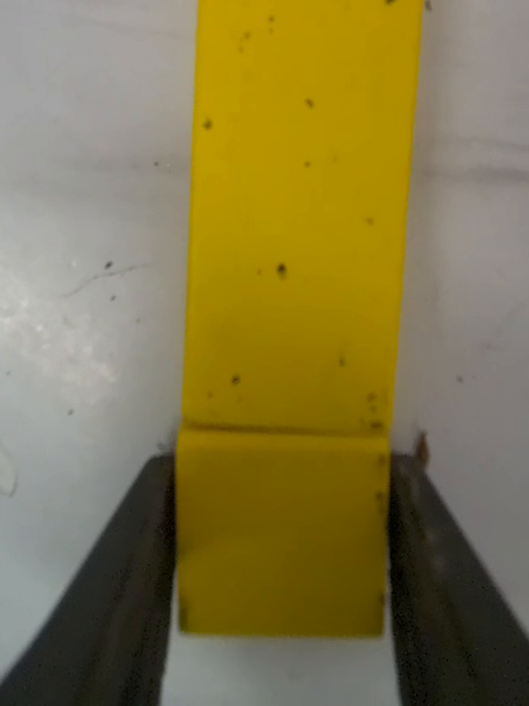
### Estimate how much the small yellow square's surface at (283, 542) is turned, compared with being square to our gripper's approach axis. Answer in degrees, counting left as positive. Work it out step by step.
Normal (right, down, forward): x=-0.01, y=0.37, z=-0.93
Fingers: x=0.03, y=-0.68, z=0.73
Result: -1

